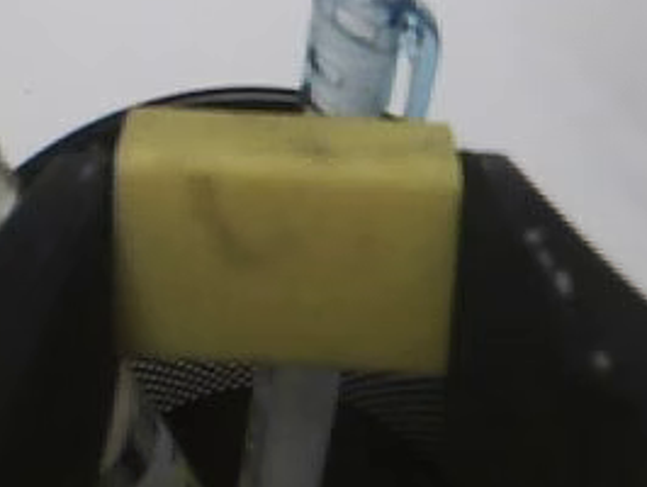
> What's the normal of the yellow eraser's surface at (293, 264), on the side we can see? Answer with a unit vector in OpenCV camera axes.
(-0.02, 0.51, -0.86)
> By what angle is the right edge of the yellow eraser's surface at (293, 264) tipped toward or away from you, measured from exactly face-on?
3° toward me.
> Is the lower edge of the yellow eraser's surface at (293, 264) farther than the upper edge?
Yes.
